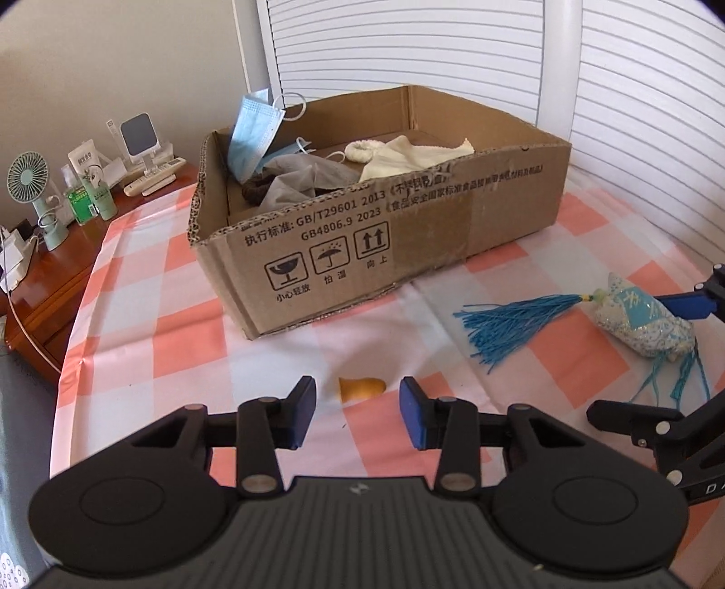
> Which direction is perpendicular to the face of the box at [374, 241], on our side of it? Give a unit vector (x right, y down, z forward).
x=0.39, y=0.64, z=-0.66
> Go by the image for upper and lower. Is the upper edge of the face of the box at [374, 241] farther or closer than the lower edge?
closer
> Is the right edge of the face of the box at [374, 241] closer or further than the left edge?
further
